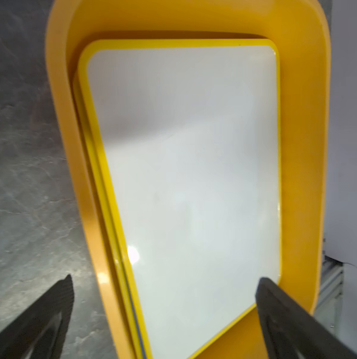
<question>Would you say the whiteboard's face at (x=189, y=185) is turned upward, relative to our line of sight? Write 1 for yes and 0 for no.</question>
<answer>0</answer>
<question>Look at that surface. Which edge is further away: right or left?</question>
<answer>right</answer>
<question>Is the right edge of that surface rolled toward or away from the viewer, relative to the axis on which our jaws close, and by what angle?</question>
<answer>26° away</answer>
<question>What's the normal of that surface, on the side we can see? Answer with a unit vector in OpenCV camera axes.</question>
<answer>(0.53, 0.19, -0.83)</answer>
